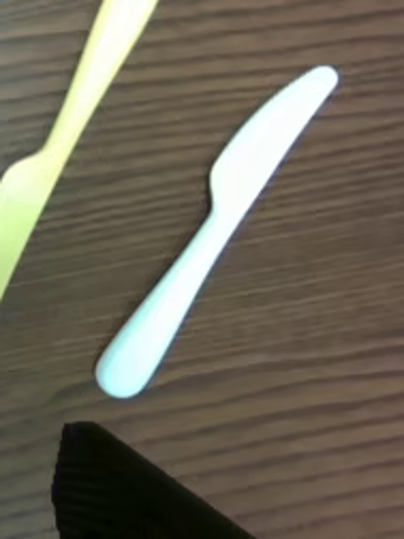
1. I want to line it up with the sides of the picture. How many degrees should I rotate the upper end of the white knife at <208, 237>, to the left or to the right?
Turn it left by 31°
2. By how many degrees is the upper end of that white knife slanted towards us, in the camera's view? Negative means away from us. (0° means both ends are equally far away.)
-11
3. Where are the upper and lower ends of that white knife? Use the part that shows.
<311, 60> and <113, 396>
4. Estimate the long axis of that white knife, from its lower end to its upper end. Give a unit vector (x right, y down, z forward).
[0.47, -0.87, 0.14]
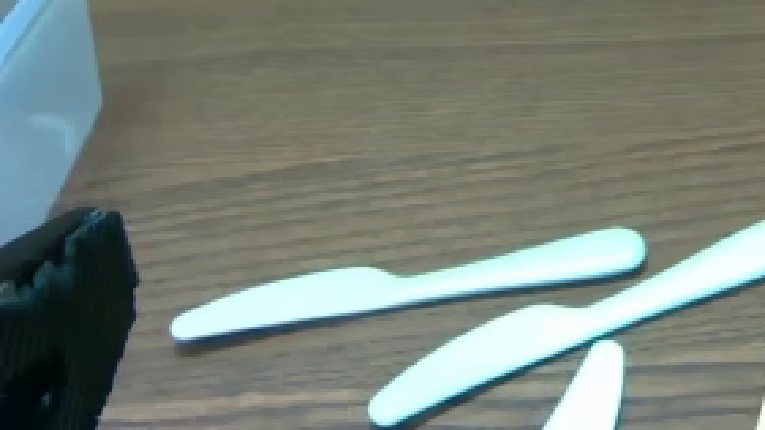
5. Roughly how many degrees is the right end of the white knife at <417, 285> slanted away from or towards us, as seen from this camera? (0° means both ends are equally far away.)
0°
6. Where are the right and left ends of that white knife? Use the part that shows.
<645, 252> and <169, 319>
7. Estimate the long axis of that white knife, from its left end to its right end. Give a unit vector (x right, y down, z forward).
[0.99, -0.10, -0.03]
